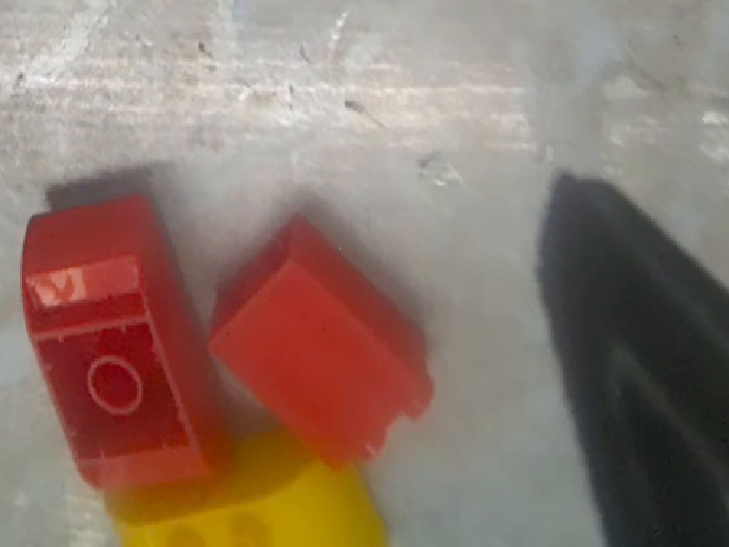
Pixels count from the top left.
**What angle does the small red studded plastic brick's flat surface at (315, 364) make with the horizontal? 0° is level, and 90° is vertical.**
2°

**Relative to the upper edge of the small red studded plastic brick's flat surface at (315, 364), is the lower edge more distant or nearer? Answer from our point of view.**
more distant

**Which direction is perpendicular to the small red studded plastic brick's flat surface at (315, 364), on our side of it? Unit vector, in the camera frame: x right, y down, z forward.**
(-0.04, 0.56, -0.82)

